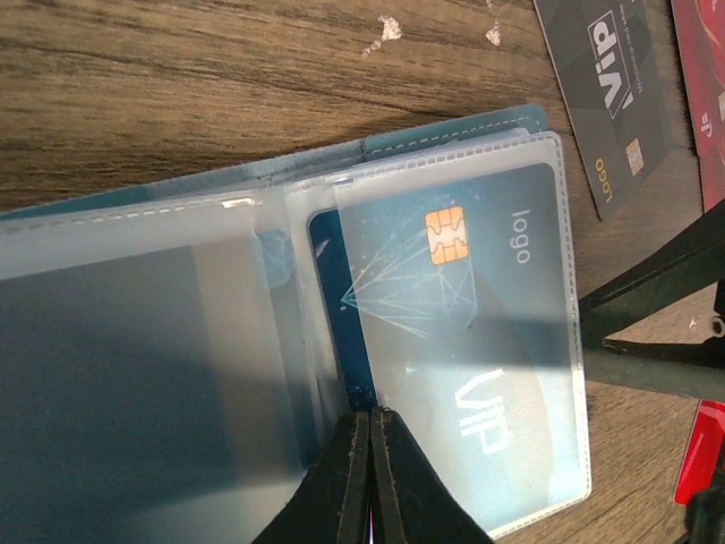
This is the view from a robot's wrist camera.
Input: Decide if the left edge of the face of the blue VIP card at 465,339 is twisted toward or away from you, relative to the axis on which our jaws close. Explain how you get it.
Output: Normal (right, down, forward): (0.26, 0.19, -0.95)
Line between the fingertips: (1.00, -0.01, -0.02)
Result: toward
